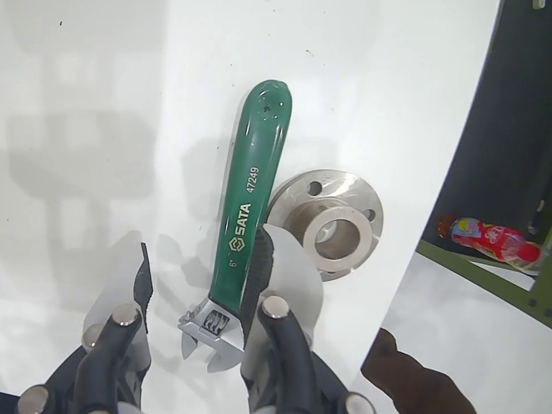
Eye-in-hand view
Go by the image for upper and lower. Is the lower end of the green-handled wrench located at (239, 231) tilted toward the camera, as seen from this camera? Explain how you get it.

Ends: lower (204, 370); upper (274, 80)
Axis, upper to lower (right, down, forward): [-0.25, 0.95, 0.21]
Result: no

